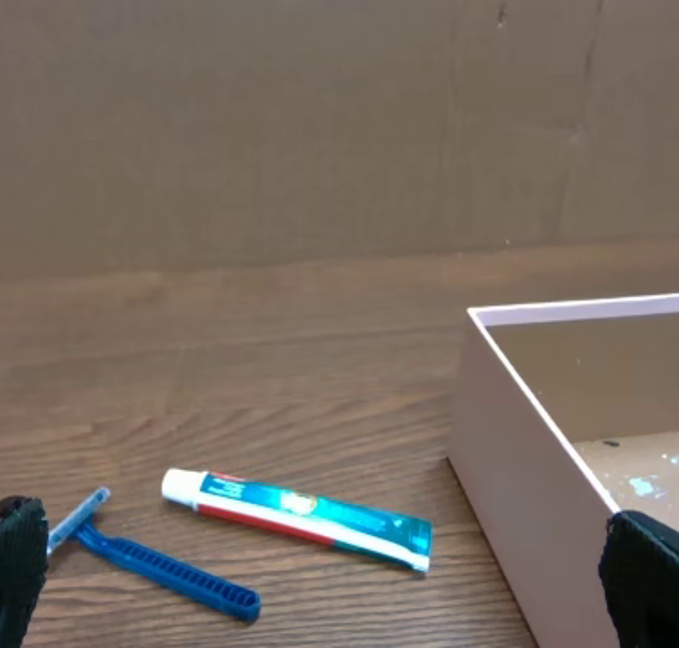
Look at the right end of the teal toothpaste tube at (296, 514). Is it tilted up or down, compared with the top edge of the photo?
Down.
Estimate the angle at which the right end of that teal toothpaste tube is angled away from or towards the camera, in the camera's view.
8 degrees towards.
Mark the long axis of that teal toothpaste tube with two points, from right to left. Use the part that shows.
(432, 546) and (162, 482)
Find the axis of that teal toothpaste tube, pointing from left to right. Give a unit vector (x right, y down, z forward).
[0.98, 0.18, -0.12]
